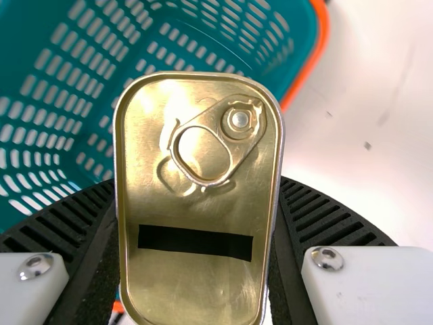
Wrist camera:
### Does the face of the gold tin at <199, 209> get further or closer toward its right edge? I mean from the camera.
Closer.

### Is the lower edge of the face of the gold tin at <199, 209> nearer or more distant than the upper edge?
More distant.

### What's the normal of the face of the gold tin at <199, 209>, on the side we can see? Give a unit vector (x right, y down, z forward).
[-0.08, 0.14, -0.99]

